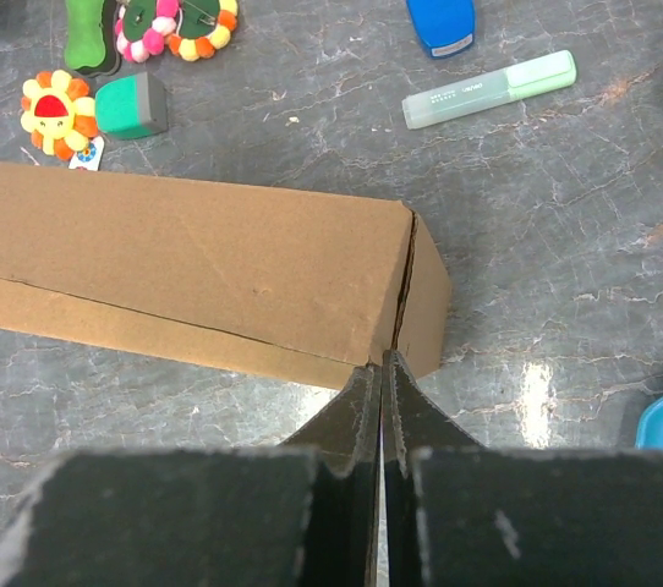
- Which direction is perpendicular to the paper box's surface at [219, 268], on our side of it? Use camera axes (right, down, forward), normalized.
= x=-0.18, y=-0.40, z=-0.90
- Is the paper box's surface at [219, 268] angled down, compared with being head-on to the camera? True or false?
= False
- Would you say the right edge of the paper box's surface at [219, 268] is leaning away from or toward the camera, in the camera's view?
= Toward the camera
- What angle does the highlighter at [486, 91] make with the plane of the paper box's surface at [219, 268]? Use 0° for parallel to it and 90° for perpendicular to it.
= 12°
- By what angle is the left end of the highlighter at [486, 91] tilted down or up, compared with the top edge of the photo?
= Down by 16°
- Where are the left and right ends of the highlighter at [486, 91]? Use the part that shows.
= [404, 115] and [575, 66]
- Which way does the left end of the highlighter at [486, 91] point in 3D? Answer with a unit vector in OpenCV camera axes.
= x=-0.93, y=0.21, z=0.32
